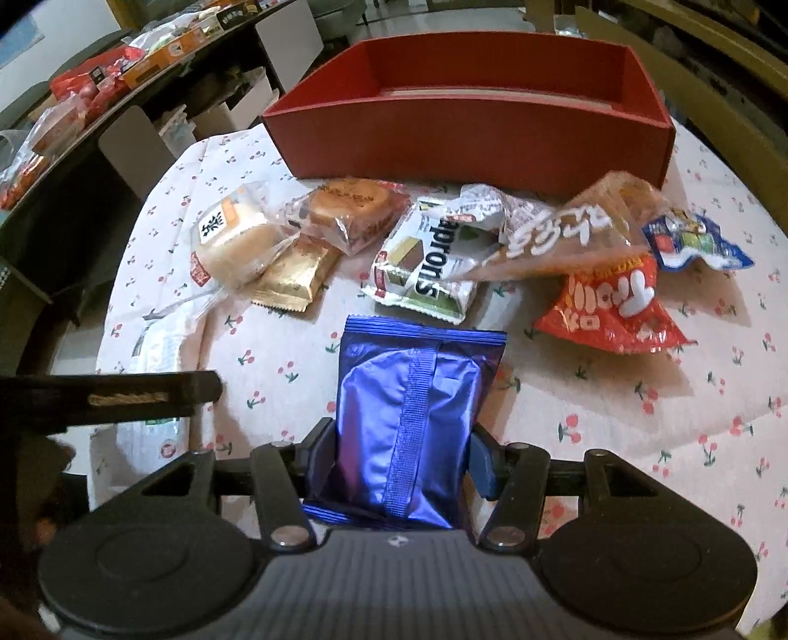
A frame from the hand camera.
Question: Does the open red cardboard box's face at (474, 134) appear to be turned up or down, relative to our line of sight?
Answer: Down.

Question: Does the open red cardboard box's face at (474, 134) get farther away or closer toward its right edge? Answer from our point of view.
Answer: Closer.

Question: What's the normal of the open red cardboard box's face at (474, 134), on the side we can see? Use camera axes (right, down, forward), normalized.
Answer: (-0.33, 0.84, -0.43)

